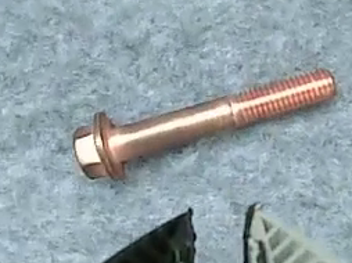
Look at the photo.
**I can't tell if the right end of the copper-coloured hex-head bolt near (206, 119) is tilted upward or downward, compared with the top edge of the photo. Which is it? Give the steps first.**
Ends: right (335, 82); left (75, 157)
Result: up

